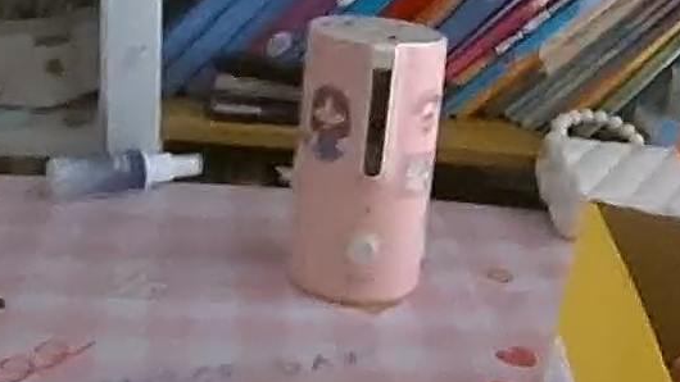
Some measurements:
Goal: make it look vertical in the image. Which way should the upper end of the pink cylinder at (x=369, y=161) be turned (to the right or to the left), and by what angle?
turn it to the left by 6°

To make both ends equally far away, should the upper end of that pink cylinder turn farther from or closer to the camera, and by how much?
turn it farther from the camera by 19°

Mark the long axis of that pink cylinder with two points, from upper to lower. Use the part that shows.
(x=384, y=19) and (x=352, y=305)

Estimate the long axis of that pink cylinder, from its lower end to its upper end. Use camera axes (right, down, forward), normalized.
(0.10, -0.93, -0.35)

